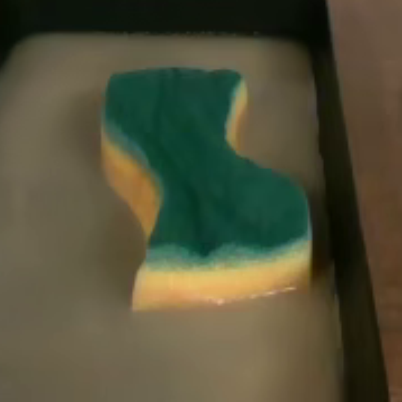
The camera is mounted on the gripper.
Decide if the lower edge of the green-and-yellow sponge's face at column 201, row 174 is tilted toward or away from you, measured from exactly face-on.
Toward

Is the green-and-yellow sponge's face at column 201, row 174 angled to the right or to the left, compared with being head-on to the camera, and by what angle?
2° left

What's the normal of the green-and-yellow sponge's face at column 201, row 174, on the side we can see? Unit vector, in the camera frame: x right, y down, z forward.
[-0.03, -0.66, -0.75]

